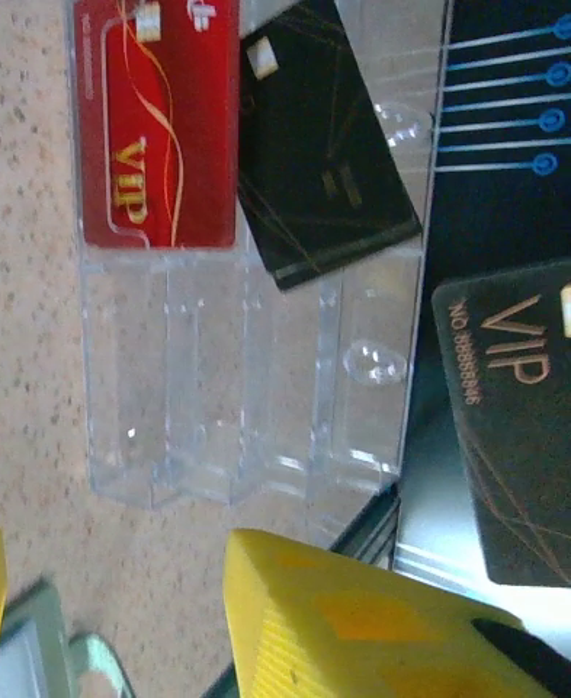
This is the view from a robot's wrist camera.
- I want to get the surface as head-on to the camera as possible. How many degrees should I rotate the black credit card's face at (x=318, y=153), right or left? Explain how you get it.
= Normal (right, down, forward): x=-0.20, y=0.24, z=-0.95
Result: turn it 9° right
